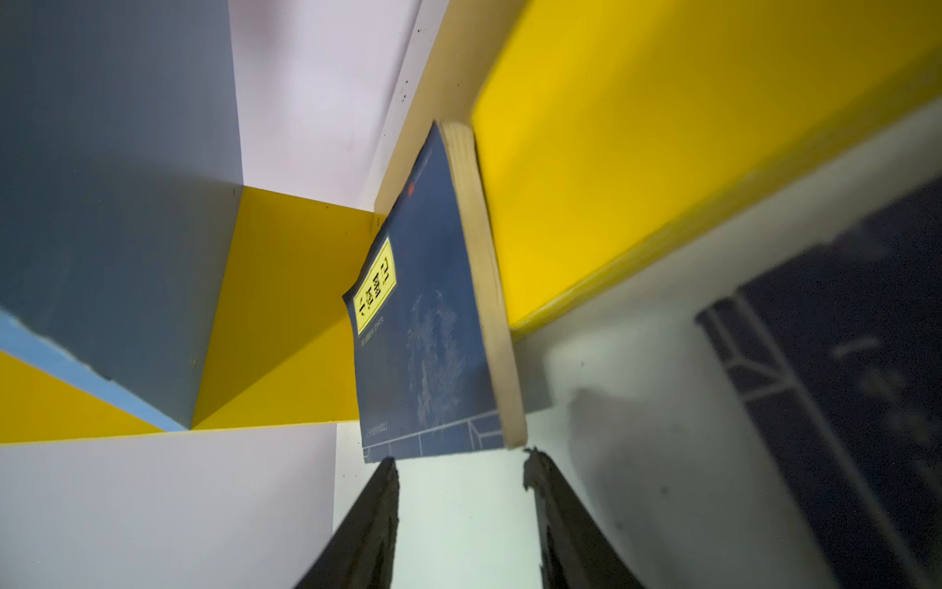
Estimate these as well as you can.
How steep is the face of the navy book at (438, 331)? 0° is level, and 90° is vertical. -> 6 degrees
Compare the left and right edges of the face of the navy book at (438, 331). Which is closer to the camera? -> right
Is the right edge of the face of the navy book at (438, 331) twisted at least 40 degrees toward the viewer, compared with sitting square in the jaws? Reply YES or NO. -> YES
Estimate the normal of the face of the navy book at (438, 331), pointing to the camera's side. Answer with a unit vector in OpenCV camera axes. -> (-0.85, 0.00, -0.53)
